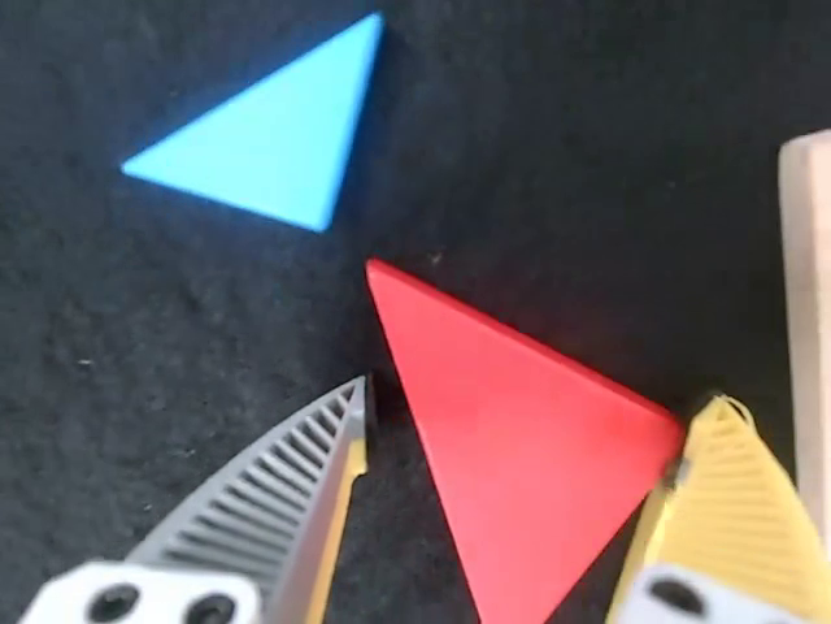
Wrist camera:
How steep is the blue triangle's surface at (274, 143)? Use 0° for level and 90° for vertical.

1°.

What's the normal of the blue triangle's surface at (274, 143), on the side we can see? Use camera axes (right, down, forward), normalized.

x=0.01, y=0.35, z=-0.94

